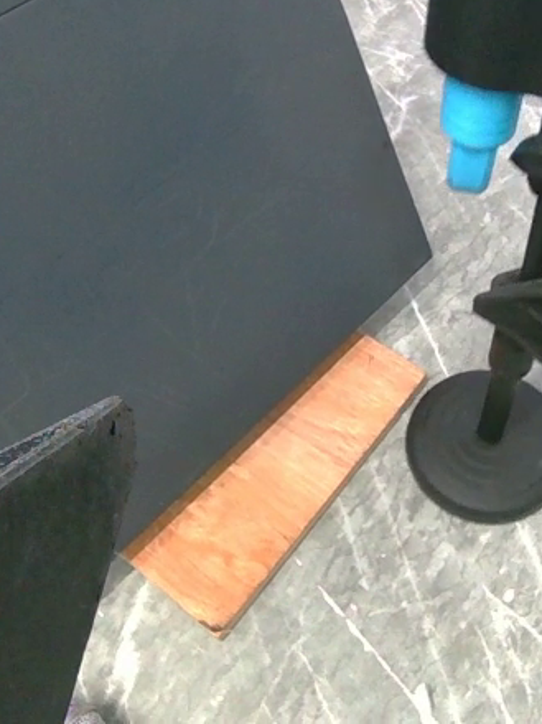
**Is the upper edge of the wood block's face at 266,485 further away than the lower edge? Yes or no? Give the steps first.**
Normal (right, down, forward): x=-0.10, y=-0.48, z=-0.87
Result: Yes.

